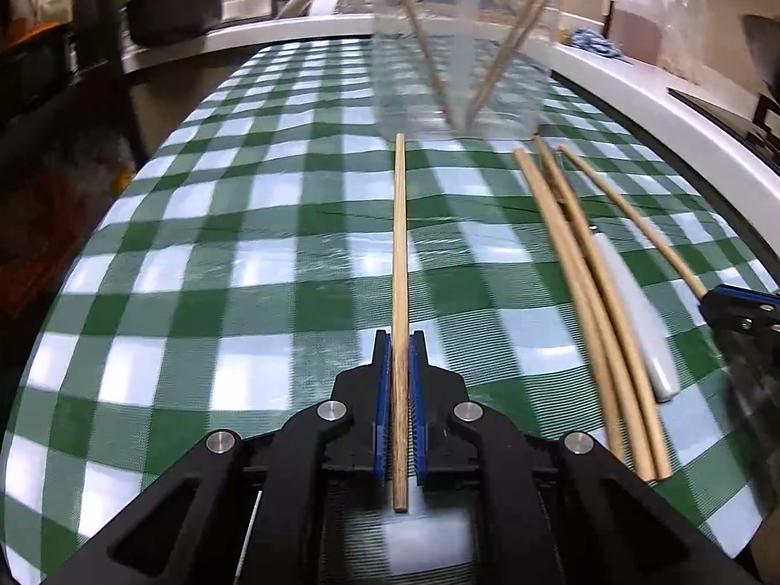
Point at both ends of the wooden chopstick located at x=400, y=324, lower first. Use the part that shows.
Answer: x=400, y=512 and x=399, y=133
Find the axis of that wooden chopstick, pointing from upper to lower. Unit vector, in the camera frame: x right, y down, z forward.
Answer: (-0.02, 0.74, -0.67)
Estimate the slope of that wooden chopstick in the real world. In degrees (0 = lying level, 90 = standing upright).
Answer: 1 deg
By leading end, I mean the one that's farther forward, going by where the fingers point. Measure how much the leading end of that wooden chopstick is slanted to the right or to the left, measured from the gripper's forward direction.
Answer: 0 deg
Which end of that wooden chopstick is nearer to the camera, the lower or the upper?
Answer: Lower
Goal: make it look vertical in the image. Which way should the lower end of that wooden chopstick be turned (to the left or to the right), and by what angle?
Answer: 0 deg
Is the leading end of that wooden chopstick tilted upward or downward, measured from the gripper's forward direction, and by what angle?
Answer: 26 deg up
